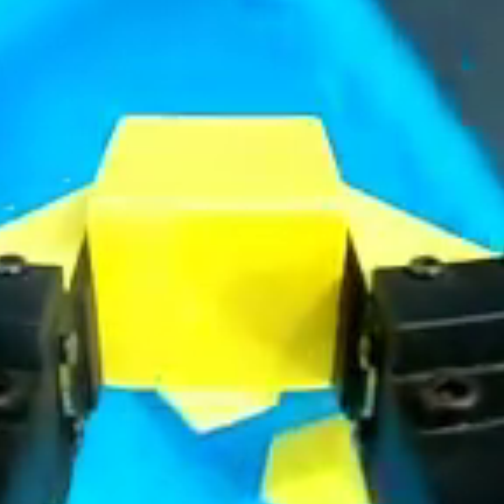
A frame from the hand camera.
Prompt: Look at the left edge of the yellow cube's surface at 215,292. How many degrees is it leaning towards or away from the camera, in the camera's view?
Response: 3 degrees away.

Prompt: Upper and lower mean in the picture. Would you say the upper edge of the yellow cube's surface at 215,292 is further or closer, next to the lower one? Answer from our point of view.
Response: Closer.

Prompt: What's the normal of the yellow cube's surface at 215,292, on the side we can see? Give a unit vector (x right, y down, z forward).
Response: [0.00, 0.44, -0.90]

